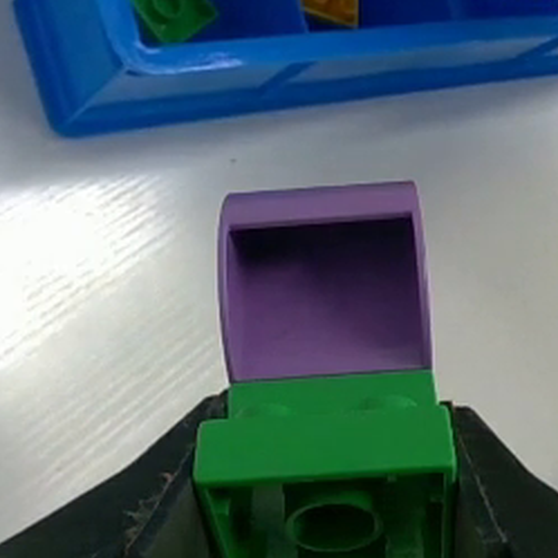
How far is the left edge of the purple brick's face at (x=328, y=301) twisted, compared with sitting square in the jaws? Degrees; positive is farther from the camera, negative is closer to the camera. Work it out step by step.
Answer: Normal (right, down, forward): (-0.09, -0.38, -0.92)
Line between the fingertips: (0.99, -0.01, -0.11)
Result: -1
